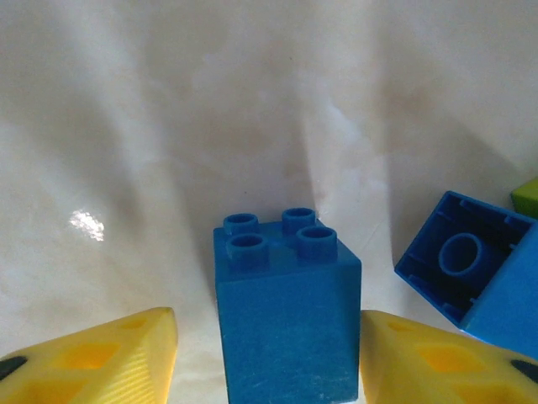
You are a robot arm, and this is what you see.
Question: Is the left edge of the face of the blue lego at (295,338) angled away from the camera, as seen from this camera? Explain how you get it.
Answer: Normal (right, down, forward): [0.16, 0.23, -0.96]
Result: No.

